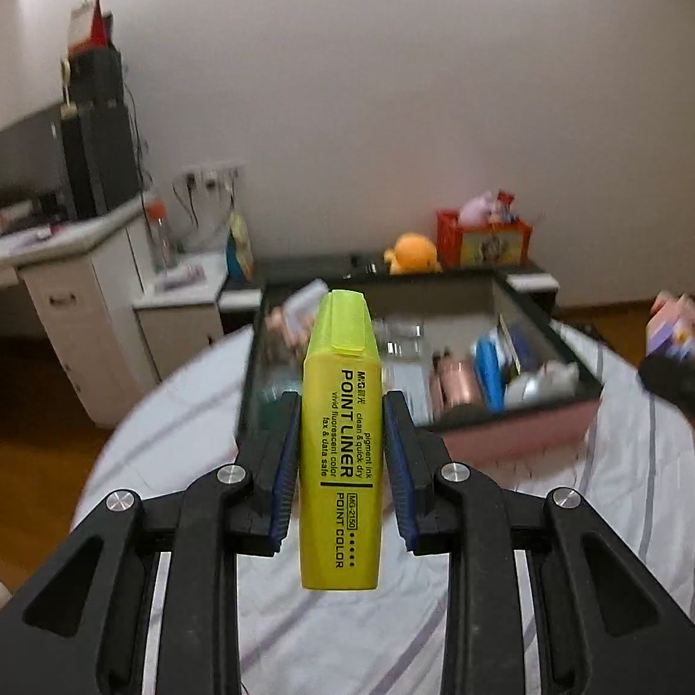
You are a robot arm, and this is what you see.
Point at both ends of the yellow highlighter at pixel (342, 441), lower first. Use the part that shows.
(340, 590) and (343, 290)

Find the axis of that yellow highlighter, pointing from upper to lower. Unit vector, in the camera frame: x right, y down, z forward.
[0.00, 0.91, -0.41]

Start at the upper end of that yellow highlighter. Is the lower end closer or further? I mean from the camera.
Closer.

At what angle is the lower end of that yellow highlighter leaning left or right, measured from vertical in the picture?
0 degrees.

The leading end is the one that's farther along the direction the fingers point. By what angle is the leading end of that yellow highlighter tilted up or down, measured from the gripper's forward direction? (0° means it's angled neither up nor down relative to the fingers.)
Up by 44 degrees.

